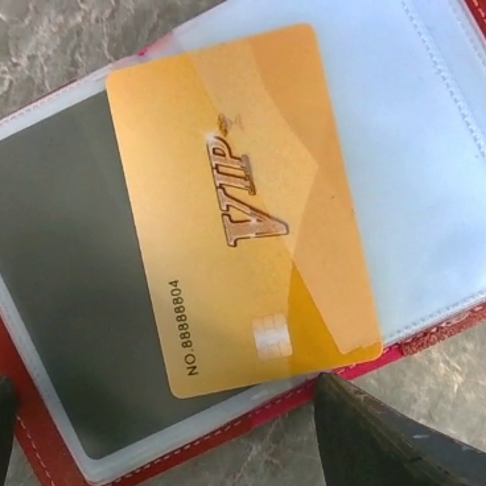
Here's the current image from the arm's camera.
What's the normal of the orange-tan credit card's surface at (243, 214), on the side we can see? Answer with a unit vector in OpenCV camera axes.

[0.02, -0.14, -0.99]

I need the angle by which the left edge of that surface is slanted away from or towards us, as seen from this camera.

1° towards

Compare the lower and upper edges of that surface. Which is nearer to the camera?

lower

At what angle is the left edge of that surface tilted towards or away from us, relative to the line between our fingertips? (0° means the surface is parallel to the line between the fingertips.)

6° away

